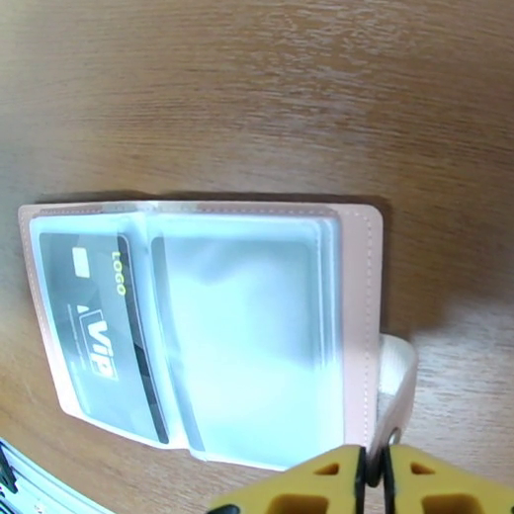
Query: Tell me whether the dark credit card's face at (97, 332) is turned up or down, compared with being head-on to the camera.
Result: down
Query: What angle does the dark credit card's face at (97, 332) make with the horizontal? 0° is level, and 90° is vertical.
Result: 1 degree
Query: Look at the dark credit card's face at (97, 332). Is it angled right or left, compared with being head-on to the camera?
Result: left
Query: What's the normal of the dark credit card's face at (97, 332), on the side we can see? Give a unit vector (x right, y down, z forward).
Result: (-0.34, 0.27, -0.90)
